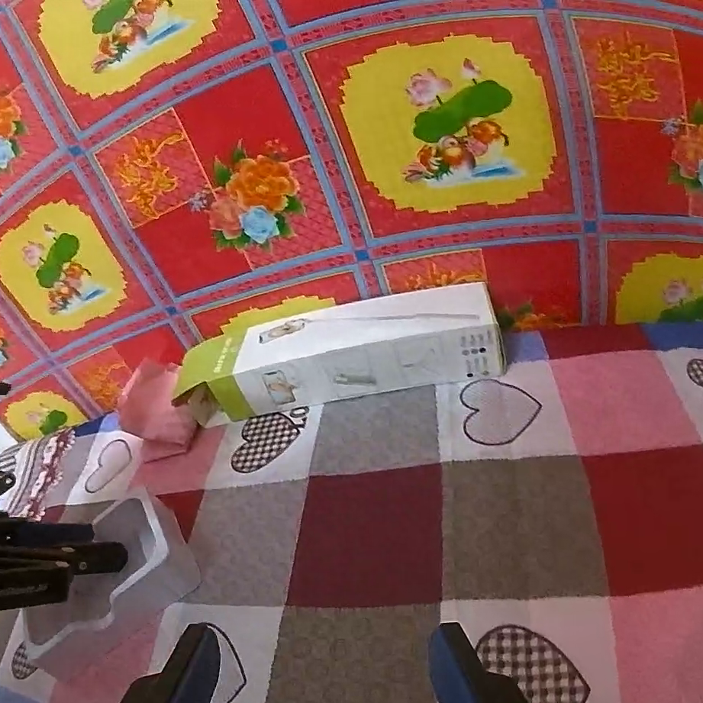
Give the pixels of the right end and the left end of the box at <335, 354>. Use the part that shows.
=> <499, 330> and <173, 392>
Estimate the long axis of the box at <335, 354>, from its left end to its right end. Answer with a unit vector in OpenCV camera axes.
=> (0.96, -0.18, -0.22)
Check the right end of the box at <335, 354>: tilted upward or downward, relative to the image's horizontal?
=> Up
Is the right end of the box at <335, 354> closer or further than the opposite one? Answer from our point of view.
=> Closer
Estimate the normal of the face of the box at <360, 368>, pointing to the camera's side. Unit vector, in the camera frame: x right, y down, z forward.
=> (-0.09, 0.53, -0.84)
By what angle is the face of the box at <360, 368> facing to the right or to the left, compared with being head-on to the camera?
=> 6° left
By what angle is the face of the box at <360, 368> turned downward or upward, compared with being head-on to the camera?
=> 34° down
